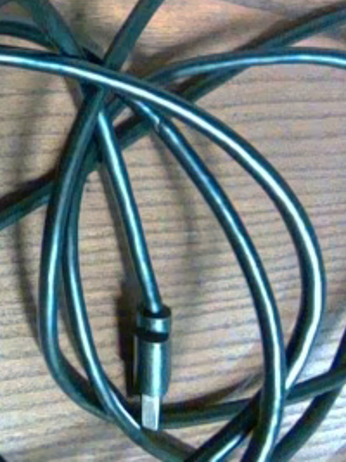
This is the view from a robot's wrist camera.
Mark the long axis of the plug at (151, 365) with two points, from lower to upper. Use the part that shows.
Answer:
(149, 429) and (153, 305)
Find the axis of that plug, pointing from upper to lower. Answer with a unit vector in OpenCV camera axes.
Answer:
[-0.05, 0.96, 0.26]
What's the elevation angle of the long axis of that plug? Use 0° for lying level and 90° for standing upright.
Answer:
1 degree
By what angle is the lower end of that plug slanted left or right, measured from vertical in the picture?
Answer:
left by 2 degrees
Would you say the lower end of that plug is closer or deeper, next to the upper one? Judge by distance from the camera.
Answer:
deeper
